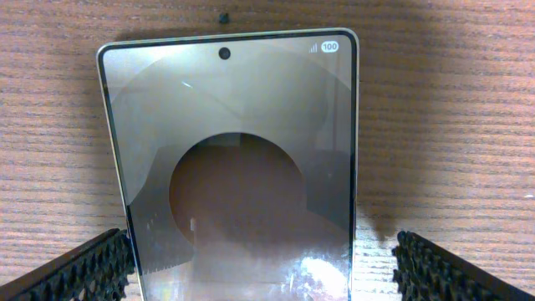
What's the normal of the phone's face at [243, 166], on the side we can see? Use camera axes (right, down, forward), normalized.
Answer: [0.00, 0.23, -0.97]
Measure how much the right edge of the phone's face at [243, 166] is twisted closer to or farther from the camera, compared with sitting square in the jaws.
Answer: 0 degrees
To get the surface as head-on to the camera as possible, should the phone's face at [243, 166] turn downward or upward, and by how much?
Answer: turn it 17 degrees upward
